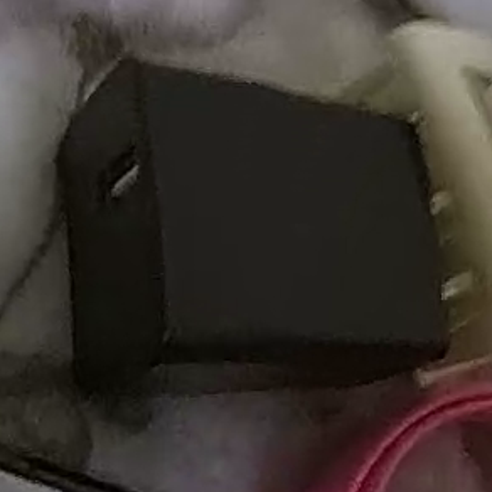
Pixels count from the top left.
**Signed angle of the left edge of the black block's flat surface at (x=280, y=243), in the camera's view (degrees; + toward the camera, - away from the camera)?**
35

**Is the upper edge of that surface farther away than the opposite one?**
Yes.

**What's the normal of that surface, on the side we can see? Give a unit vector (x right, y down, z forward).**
(0.53, -0.29, -0.80)

